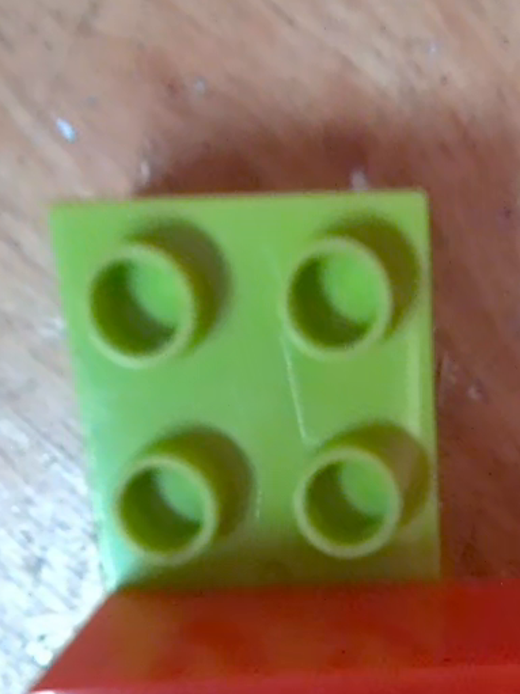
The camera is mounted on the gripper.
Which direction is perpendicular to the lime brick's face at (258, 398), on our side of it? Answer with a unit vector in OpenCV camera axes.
(-0.16, 0.05, -0.99)
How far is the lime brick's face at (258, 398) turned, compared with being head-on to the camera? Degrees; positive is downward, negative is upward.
6
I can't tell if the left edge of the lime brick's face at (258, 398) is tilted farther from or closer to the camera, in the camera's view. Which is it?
farther from the camera
